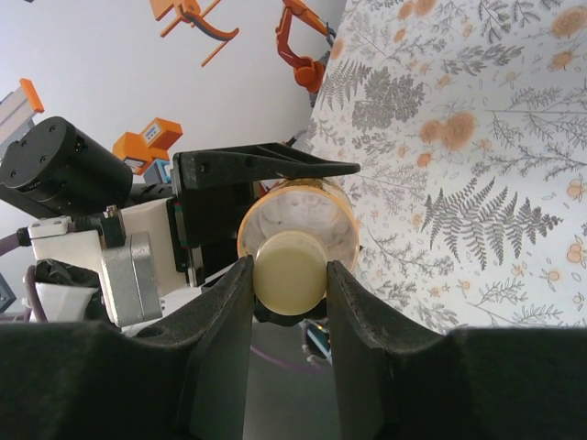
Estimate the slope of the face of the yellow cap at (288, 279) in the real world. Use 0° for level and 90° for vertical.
62 degrees

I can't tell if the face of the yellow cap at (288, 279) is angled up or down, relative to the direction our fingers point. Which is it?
up

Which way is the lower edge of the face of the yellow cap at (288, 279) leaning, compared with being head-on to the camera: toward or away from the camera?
away from the camera

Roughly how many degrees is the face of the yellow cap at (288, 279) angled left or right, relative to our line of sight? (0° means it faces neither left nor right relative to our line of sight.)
left by 2 degrees

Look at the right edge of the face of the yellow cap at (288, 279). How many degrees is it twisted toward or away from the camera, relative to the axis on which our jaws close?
toward the camera by 1 degree

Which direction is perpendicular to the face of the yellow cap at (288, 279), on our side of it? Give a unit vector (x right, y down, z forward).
[-0.02, 0.26, -0.97]

